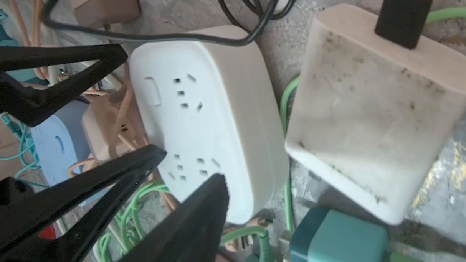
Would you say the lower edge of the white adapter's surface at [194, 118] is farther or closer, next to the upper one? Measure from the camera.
Farther.
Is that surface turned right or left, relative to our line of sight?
Left.
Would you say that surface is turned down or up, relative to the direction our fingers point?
Up.
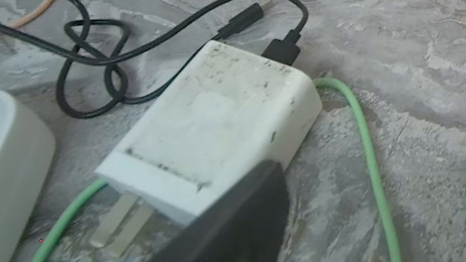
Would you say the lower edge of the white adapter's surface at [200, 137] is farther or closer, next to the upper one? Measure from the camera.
Closer.
